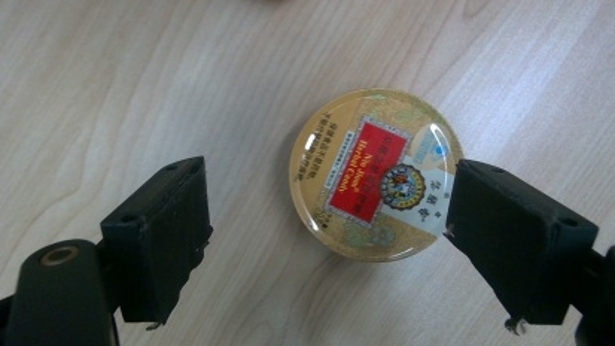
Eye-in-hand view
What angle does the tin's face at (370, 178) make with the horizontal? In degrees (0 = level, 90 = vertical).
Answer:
0°.
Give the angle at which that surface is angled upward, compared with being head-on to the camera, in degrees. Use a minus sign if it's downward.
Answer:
-2
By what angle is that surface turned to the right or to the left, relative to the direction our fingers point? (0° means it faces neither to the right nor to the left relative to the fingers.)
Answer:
Left by 5°.
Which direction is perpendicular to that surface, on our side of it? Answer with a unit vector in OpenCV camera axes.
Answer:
(-0.07, 0.03, -1.00)
